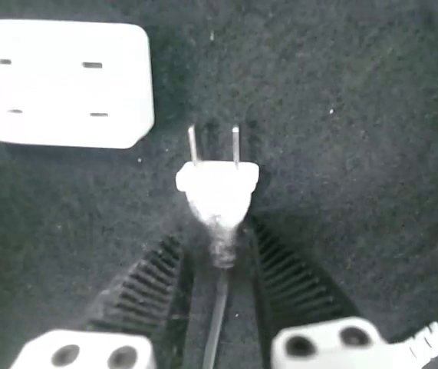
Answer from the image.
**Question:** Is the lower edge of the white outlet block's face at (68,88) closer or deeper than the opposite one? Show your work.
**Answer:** Normal (right, down, forward): [-0.04, 0.41, -0.91]
Result: deeper

